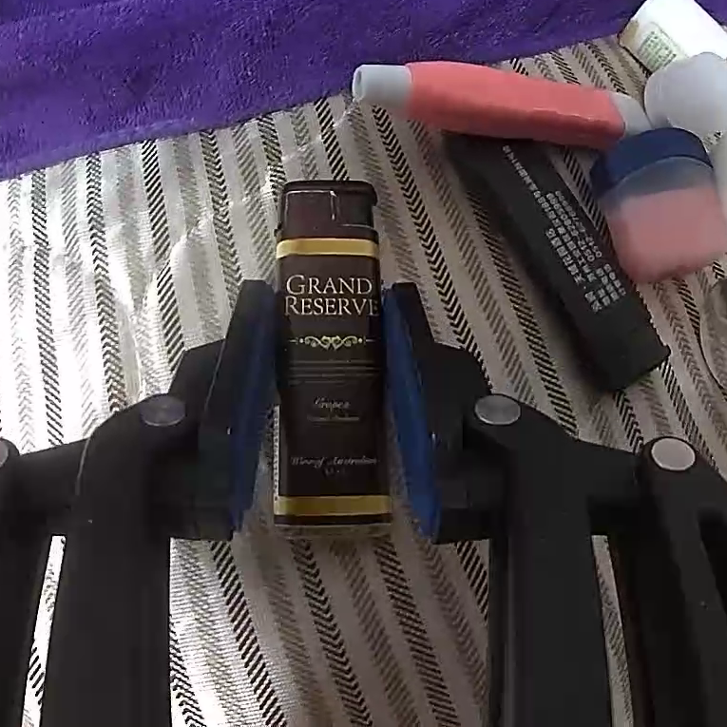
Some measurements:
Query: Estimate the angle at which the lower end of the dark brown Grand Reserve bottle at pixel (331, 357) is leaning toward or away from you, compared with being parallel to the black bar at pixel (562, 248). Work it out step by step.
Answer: Ends: lower (336, 532); upper (327, 180)
Axis, upper to lower (right, down, forward): x=0.04, y=0.98, z=-0.19
Other ends: lower (644, 378); upper (472, 121)
Other axis, upper to lower: x=0.45, y=0.88, z=-0.17
Result: 0 degrees
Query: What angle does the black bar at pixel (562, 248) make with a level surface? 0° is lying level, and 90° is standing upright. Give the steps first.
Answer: Ends: upper (472, 121); lower (644, 378)
Axis, lower to upper (right, down, forward): x=-0.45, y=-0.88, z=0.17
Up: x=0.10, y=-0.20, z=-0.97
Result: 2 degrees
